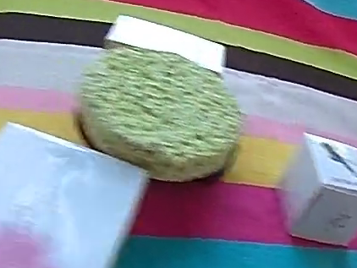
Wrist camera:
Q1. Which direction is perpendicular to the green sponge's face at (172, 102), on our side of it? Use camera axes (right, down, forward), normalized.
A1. x=0.33, y=-0.68, z=-0.66

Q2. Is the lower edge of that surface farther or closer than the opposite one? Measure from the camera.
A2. Closer.

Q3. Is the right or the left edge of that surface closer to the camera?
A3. Left.

